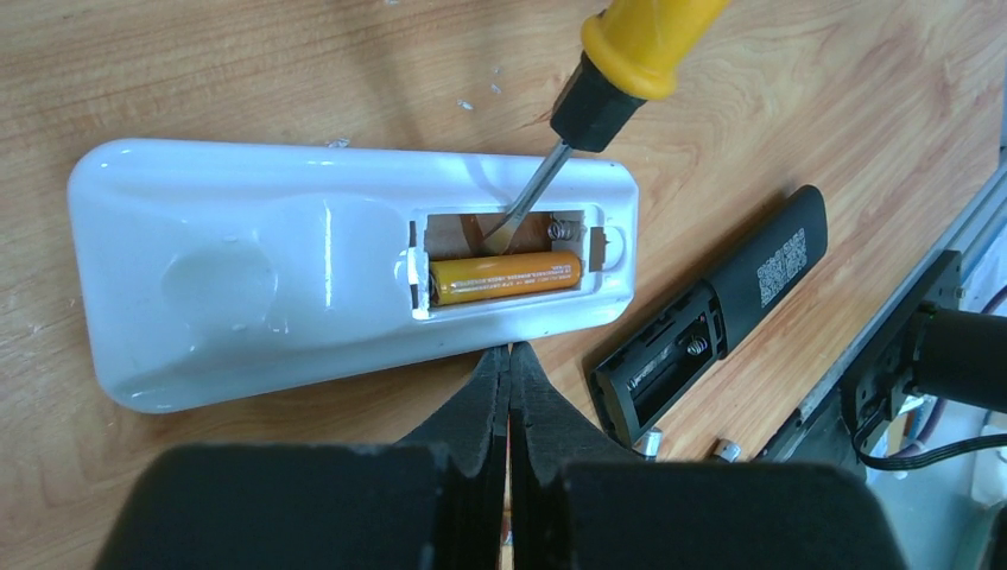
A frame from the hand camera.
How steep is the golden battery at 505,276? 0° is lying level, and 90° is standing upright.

2°

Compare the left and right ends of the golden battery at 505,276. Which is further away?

right

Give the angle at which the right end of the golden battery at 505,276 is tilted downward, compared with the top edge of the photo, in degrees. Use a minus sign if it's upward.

-6

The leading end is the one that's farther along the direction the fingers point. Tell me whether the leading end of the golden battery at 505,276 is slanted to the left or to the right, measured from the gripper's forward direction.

right

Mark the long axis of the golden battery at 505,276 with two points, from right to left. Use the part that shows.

581,268 and 429,285

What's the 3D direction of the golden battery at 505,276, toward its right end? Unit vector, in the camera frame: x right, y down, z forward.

x=0.83, y=-0.10, z=0.55

